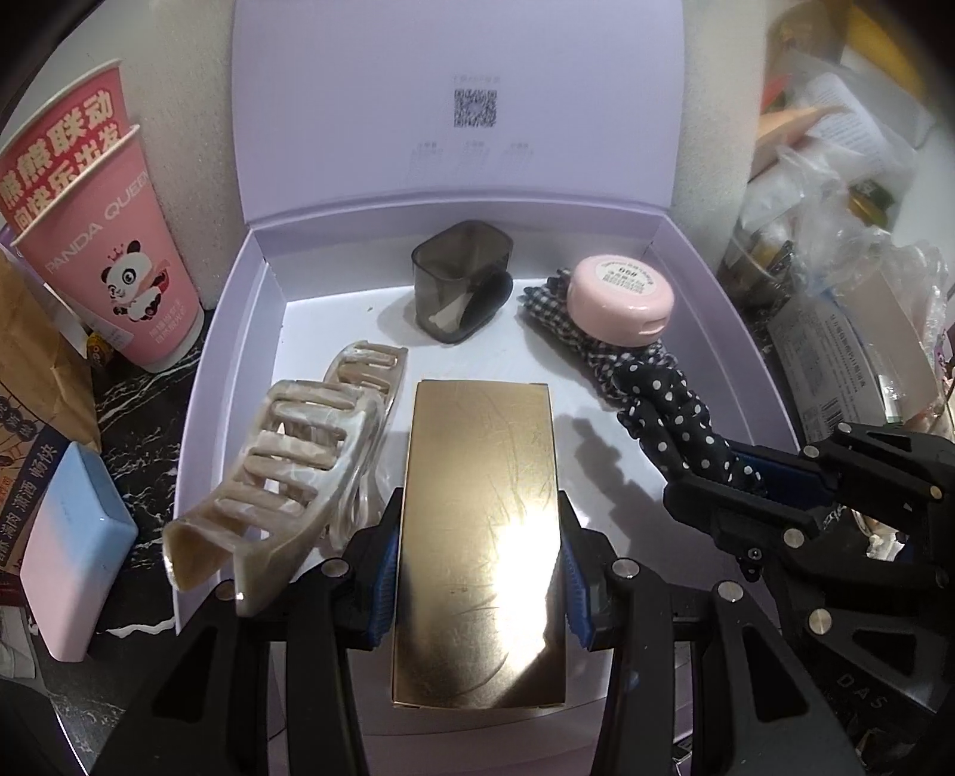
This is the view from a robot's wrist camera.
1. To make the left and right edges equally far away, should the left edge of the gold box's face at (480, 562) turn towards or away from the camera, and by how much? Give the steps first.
Normal (right, down, forward): (0.05, -0.54, -0.84)
Result: Turn it 3° away from the camera
